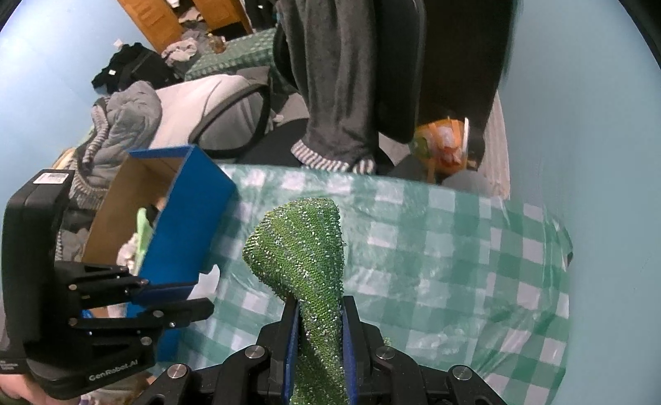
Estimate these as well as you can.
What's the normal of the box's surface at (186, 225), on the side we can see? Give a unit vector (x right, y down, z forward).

(0.95, 0.15, -0.28)

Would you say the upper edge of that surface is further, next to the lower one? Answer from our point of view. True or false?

false

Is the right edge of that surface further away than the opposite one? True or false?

true

